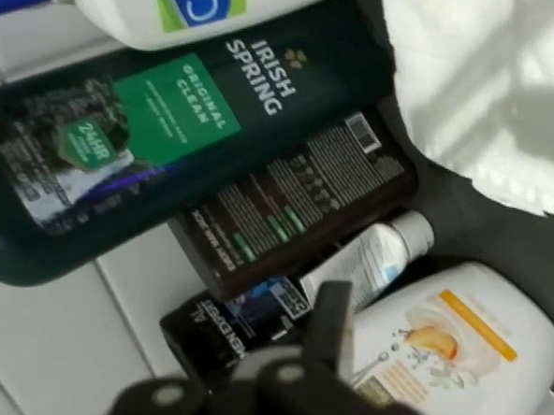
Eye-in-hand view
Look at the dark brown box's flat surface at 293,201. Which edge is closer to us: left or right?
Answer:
the left edge
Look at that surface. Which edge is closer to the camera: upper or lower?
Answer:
the lower edge
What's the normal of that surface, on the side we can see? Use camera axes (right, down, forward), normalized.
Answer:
[0.14, -0.34, -0.93]
